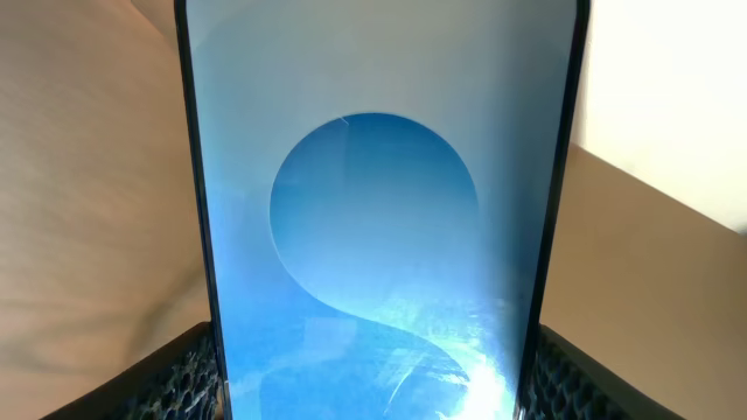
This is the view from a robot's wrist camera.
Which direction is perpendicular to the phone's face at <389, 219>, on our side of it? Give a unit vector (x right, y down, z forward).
[0.00, 0.27, -0.96]
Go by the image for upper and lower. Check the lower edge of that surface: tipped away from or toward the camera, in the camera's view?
away
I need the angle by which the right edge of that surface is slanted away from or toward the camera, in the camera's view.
2° away
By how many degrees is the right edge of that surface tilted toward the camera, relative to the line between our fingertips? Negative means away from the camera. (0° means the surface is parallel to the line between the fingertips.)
-1
